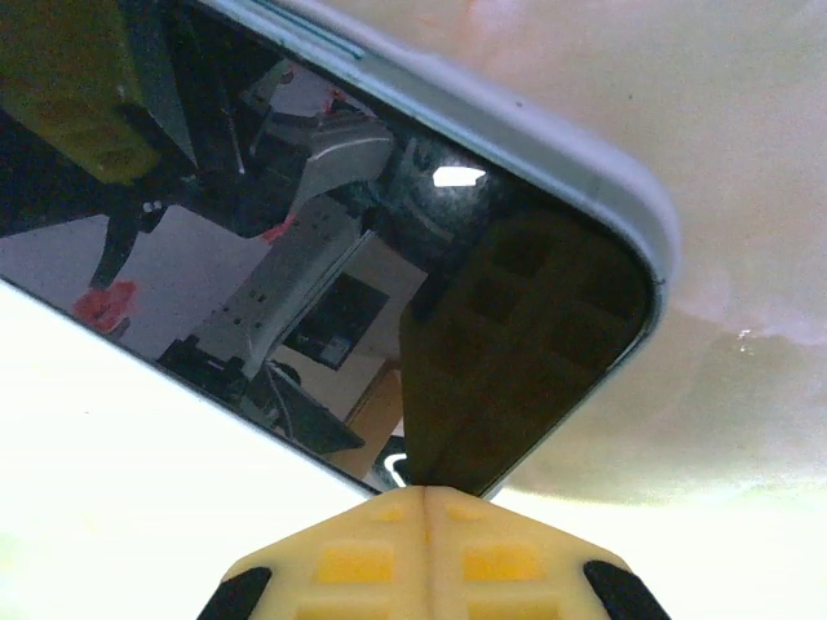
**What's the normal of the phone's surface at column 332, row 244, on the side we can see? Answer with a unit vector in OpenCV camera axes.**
x=-0.25, y=0.42, z=-0.87

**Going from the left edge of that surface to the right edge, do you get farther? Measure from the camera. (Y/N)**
N

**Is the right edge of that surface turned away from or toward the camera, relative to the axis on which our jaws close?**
toward

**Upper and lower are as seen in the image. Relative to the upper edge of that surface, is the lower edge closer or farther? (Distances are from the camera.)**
farther

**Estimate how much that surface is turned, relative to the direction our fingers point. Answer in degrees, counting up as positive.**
-1

